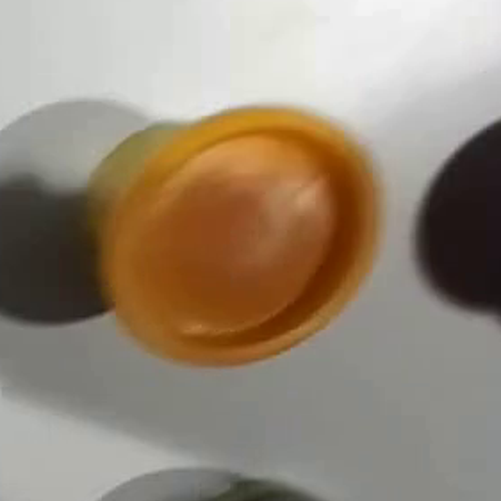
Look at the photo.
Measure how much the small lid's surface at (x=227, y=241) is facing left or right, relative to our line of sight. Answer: right by 24°
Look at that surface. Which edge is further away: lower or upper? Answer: lower
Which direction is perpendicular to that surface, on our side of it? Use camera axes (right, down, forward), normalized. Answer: [0.41, 0.17, -0.90]
